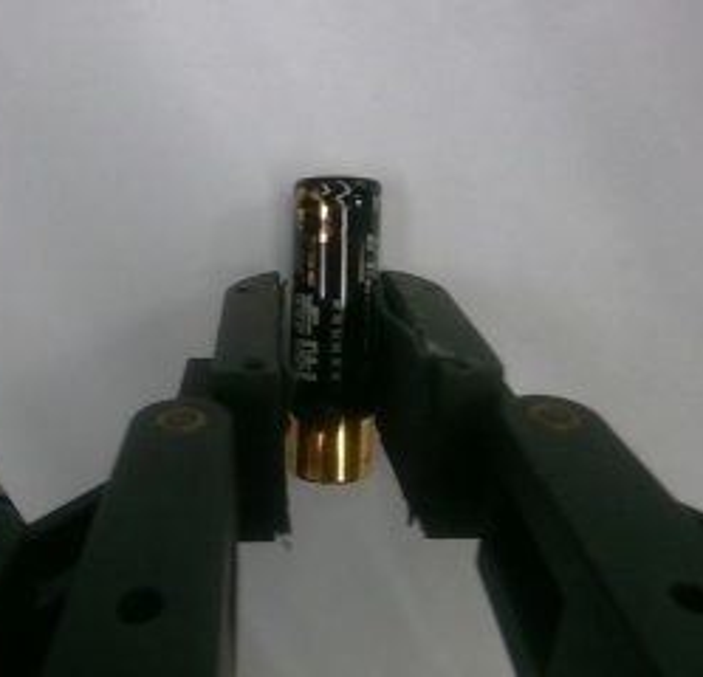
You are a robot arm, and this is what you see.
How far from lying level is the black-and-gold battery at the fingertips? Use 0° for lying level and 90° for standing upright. 1°
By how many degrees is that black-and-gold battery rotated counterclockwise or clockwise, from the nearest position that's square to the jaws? 3° counterclockwise
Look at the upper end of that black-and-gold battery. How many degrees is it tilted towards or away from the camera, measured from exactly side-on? 8° towards
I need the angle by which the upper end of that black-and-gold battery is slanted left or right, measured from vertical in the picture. 2° left
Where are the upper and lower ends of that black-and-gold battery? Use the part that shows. (329, 178) and (337, 483)
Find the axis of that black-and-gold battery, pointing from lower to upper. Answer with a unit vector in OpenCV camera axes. x=-0.02, y=-0.99, z=-0.14
